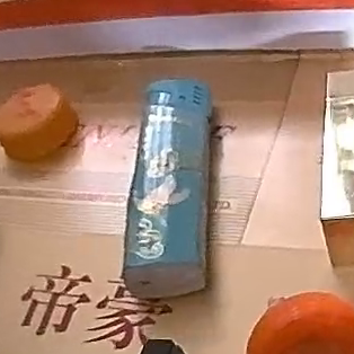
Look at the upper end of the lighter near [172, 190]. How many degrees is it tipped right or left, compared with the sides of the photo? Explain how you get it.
Ends: upper [181, 78]; lower [165, 301]
Result: 4° right

